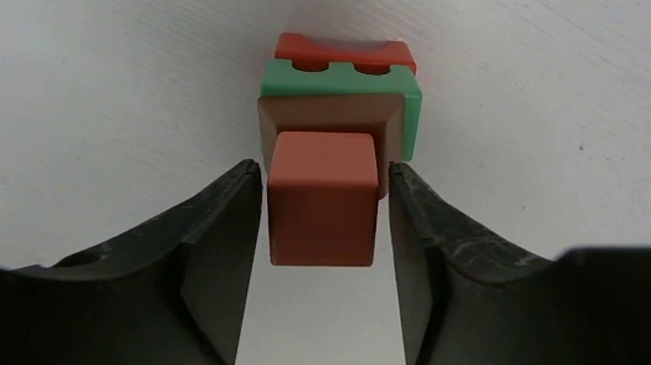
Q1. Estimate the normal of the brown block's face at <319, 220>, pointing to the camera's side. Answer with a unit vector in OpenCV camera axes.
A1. (-0.02, 0.52, -0.85)

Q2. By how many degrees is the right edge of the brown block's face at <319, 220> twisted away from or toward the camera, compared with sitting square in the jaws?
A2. 1 deg away from the camera

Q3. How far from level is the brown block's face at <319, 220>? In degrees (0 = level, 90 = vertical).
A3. 2 deg

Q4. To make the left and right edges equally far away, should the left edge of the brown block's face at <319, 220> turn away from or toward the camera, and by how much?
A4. Turn it 2 deg toward the camera

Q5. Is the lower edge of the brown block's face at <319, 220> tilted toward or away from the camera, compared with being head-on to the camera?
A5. Away from the camera

